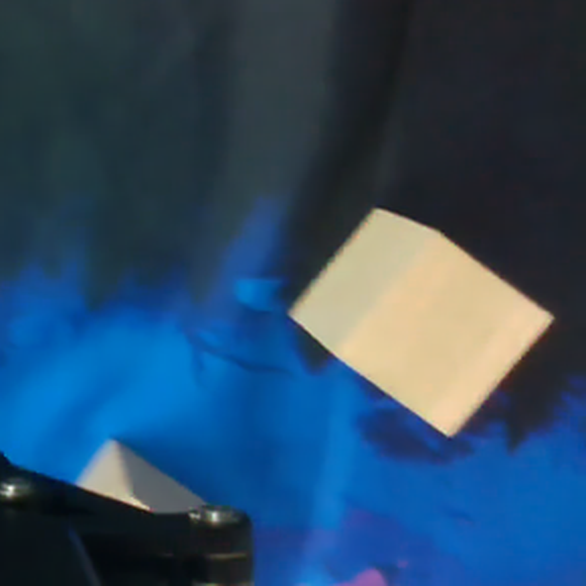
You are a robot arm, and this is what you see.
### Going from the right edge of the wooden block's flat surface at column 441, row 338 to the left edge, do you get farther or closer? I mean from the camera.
Closer

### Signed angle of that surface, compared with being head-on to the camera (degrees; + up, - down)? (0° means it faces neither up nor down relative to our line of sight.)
-18

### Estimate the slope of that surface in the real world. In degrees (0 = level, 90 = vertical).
0°

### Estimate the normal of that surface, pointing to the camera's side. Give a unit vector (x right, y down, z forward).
(0.30, 0.24, -0.92)

